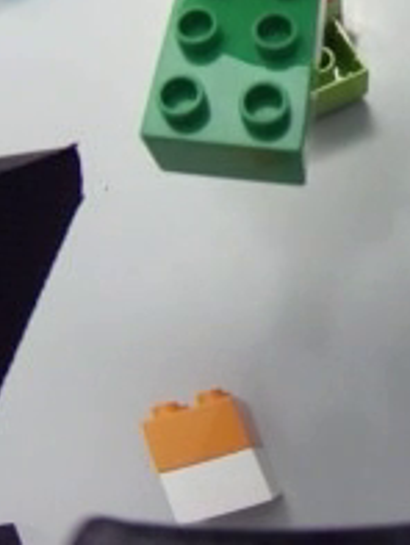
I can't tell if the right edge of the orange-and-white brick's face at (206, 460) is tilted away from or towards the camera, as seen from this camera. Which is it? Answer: towards
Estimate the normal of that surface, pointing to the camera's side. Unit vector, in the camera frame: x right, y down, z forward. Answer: (-0.20, -0.26, -0.95)
